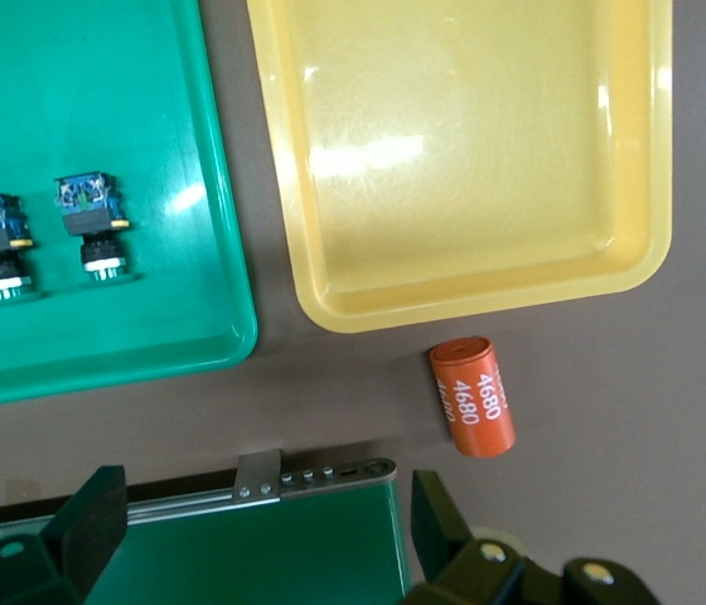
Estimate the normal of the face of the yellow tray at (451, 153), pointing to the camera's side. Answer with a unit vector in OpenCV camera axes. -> [0.09, 0.20, -0.97]
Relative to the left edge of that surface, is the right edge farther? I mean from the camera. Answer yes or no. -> Yes.
